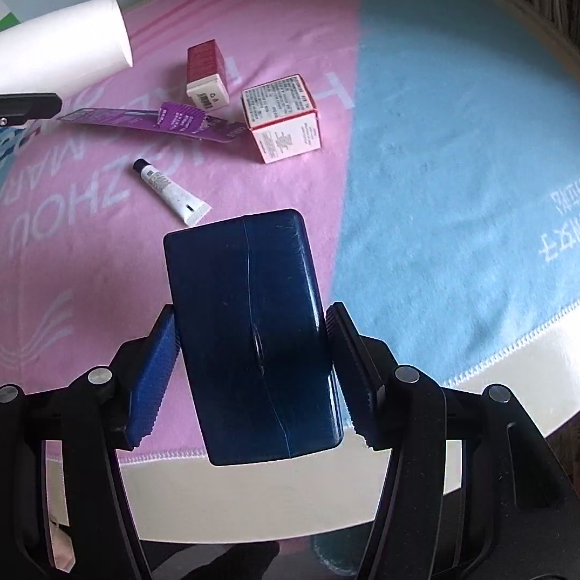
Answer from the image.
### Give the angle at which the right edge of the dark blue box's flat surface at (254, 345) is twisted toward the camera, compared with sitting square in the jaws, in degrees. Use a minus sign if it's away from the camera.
5

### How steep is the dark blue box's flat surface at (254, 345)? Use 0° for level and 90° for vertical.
17°

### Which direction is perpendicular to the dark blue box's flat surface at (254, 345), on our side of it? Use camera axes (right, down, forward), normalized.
[0.04, 0.02, -1.00]

